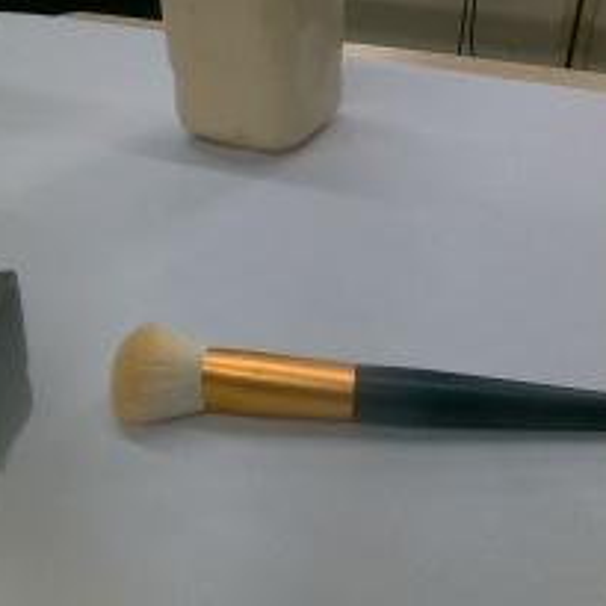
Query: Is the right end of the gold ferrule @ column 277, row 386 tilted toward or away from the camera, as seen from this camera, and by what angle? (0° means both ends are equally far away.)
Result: Toward by 4 degrees
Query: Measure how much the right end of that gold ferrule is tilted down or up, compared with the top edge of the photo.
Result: Down by 5 degrees
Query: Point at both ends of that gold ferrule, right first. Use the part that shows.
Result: column 353, row 393 and column 202, row 379
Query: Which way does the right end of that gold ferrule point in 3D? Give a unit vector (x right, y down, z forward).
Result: (1.00, 0.08, -0.04)
